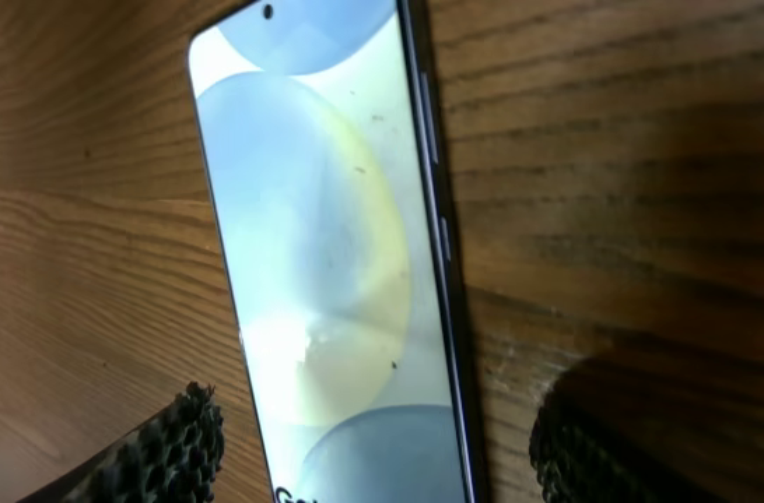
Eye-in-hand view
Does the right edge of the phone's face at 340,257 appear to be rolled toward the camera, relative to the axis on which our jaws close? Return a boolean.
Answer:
true
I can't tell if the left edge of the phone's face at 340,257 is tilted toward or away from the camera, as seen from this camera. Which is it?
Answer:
away from the camera
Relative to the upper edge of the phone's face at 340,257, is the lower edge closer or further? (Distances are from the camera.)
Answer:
further
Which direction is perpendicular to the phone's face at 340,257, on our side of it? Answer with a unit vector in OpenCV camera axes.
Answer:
x=-0.56, y=0.19, z=-0.81
